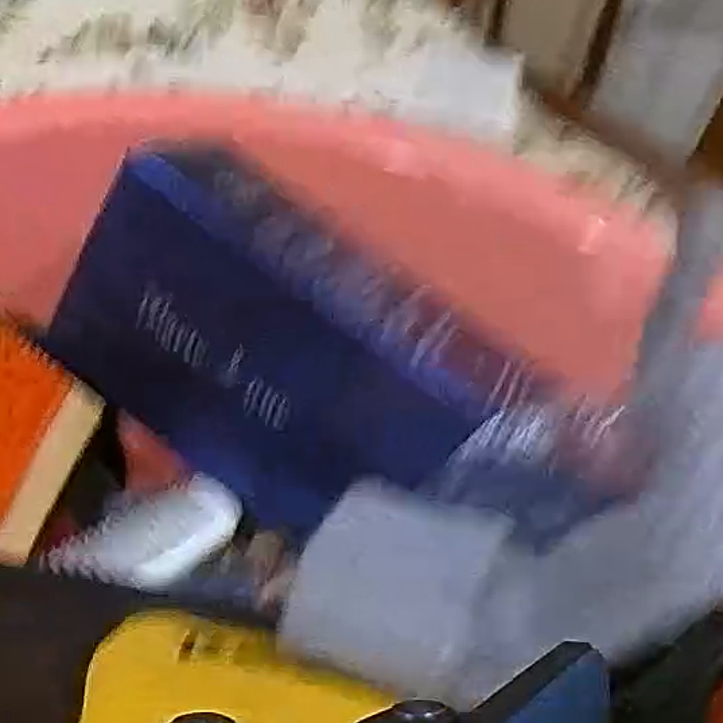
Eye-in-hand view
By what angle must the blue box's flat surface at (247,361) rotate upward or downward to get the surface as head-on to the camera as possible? turn it upward by 15°
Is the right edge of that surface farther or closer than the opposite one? closer
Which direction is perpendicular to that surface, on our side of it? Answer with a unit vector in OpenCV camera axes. x=-0.24, y=0.25, z=-0.94
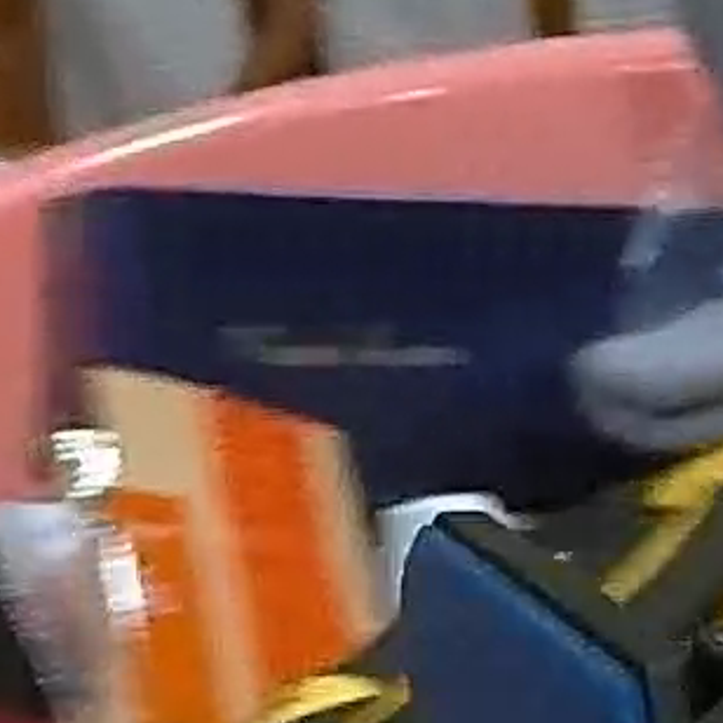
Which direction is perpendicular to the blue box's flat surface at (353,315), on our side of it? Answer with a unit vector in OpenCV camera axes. x=0.38, y=-0.04, z=-0.92
